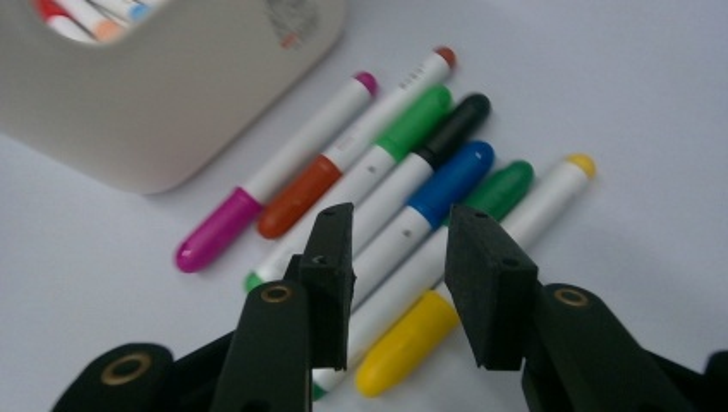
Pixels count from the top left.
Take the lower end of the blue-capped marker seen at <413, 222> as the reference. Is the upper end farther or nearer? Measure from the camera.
farther
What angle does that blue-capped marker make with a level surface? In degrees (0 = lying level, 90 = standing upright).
1°
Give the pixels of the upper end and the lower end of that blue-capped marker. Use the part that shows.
<487, 144> and <342, 297>
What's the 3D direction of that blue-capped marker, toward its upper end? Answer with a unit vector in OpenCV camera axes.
[0.69, -0.70, 0.15]
